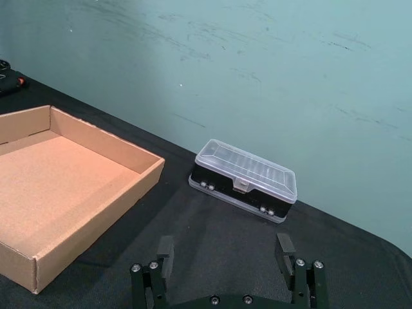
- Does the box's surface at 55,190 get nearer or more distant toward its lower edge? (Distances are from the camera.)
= nearer
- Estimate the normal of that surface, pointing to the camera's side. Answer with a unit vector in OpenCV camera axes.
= x=0.32, y=-0.84, z=-0.45
